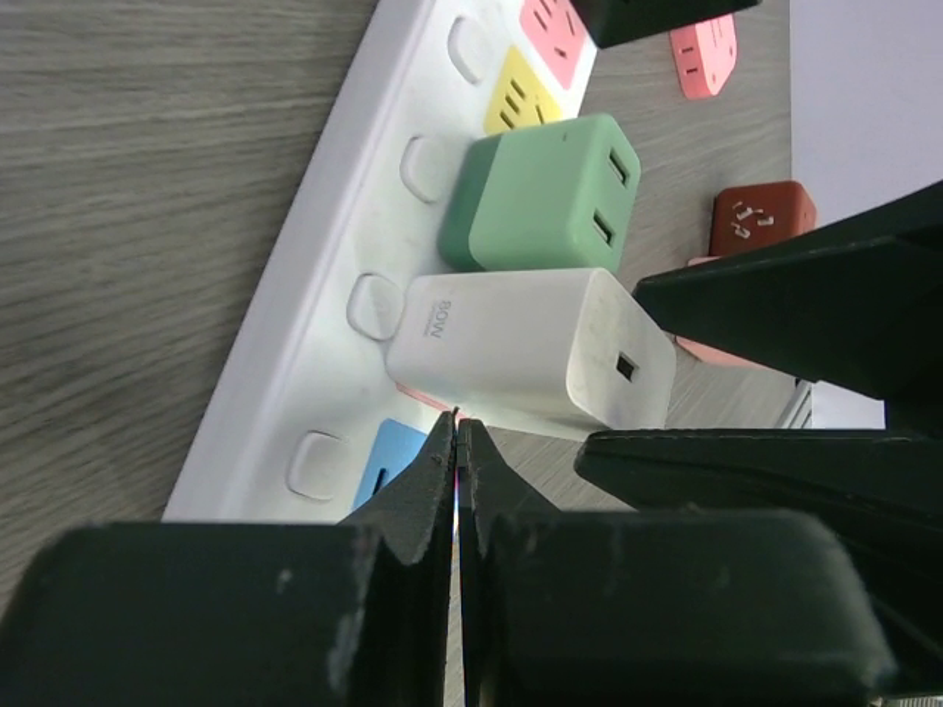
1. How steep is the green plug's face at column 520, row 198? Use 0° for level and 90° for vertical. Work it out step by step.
Normal (right, down, forward): (-0.58, -0.35, -0.74)
Up: (0.75, 0.07, -0.66)
Result: 89°
